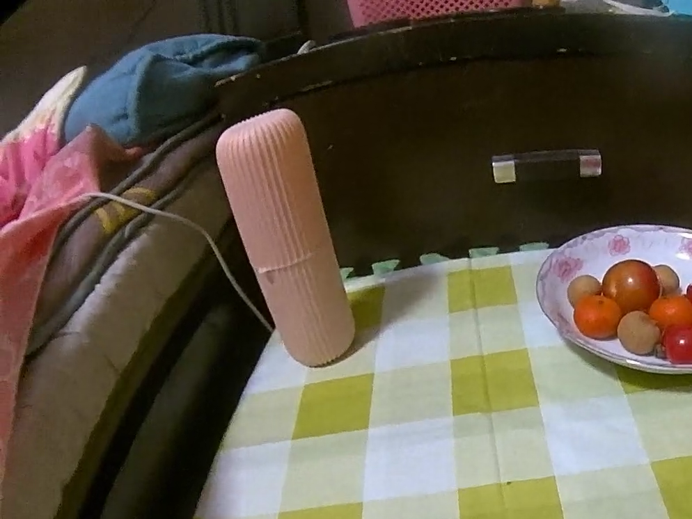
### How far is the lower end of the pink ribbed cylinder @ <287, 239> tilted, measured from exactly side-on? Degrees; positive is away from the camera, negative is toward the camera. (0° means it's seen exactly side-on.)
24

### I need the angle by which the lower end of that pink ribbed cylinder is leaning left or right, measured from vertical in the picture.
19° right

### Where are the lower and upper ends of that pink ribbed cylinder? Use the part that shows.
<332, 360> and <251, 118>

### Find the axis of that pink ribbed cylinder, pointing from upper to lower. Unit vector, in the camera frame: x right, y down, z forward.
[0.27, 0.85, 0.45]

